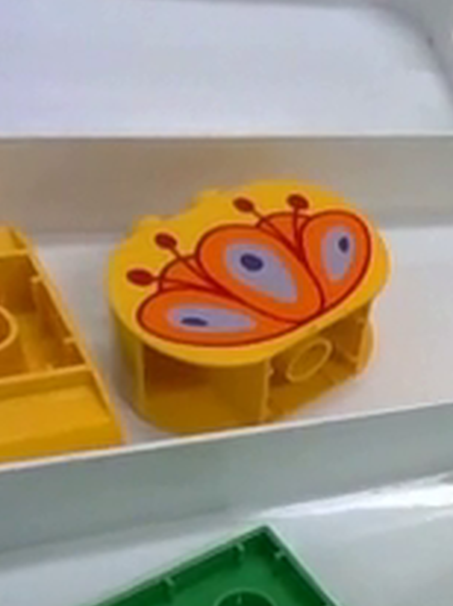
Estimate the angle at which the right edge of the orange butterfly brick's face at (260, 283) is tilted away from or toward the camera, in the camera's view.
away from the camera by 7°
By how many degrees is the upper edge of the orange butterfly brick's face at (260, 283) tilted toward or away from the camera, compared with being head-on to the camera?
away from the camera by 38°
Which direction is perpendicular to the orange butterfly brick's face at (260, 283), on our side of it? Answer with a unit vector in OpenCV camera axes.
x=0.07, y=-0.61, z=-0.79
